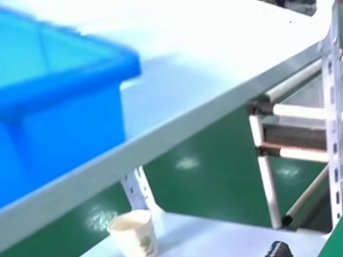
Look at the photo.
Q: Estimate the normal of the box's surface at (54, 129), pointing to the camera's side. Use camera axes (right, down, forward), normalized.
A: x=0.80, y=0.33, z=-0.50
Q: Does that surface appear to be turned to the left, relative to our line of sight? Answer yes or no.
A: no
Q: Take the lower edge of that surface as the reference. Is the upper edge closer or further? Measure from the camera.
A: closer
